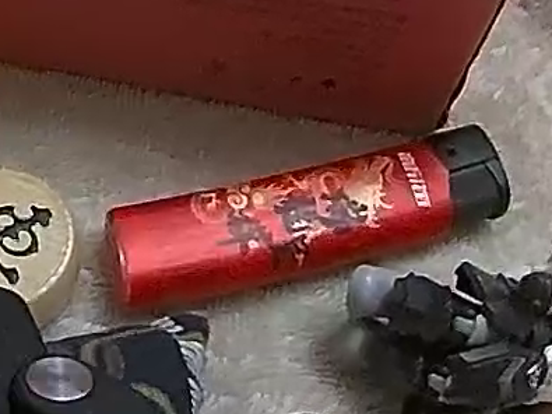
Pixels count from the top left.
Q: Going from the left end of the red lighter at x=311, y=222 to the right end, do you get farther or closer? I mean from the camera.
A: Farther.
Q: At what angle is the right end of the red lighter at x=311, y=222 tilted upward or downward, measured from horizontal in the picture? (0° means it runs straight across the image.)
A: 15 degrees upward.
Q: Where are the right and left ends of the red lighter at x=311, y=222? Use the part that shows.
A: x=504, y=161 and x=113, y=269
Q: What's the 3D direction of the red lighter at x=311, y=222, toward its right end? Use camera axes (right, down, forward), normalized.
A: (0.93, -0.20, 0.32)
